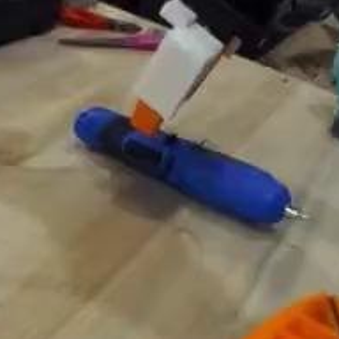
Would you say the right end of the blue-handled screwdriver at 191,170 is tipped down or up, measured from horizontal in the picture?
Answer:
Down.
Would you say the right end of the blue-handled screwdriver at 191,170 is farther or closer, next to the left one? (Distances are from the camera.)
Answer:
Closer.
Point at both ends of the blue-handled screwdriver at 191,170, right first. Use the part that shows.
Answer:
305,220 and 76,120
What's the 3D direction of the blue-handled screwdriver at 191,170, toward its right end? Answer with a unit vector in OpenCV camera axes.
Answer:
[0.87, 0.38, -0.32]
